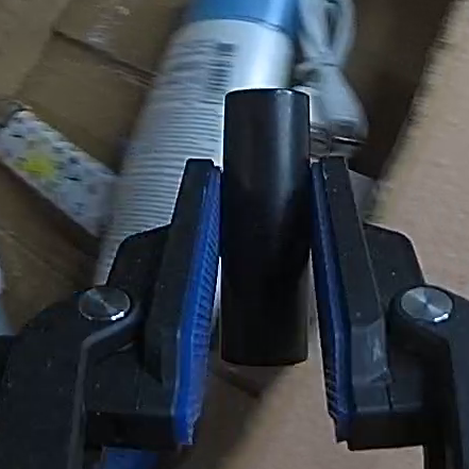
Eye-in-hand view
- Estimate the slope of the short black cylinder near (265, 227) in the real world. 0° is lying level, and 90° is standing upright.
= 17 degrees.
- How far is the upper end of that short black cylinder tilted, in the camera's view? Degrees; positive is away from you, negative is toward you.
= -4
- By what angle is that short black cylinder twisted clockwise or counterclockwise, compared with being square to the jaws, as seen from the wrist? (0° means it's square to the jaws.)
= 0 degrees.
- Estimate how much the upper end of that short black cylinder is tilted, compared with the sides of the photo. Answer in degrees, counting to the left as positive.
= 0
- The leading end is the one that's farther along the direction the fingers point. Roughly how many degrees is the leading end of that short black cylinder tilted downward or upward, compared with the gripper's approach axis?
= 60 degrees up.
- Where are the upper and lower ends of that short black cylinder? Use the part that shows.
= (265, 89) and (265, 365)
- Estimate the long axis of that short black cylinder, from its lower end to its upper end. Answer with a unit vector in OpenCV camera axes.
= x=0.00, y=-1.00, z=-0.08
